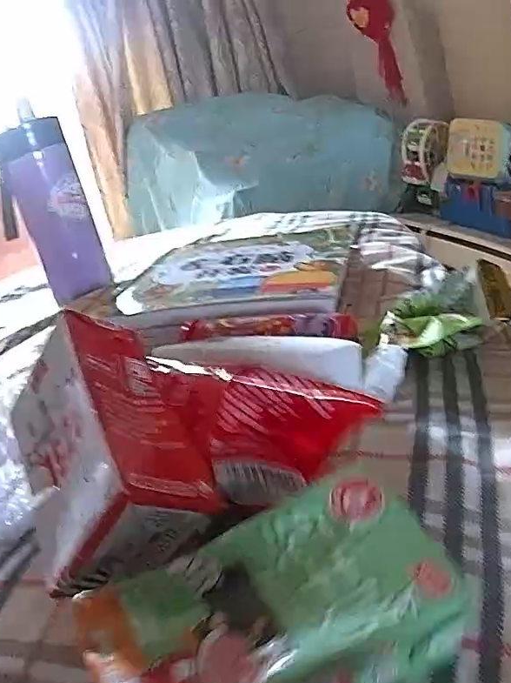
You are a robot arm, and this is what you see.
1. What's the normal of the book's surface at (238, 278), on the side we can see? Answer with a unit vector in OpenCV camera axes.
(-0.16, -0.90, -0.40)
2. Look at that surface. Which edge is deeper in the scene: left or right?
the left edge
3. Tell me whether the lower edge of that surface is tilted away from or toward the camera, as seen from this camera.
toward the camera
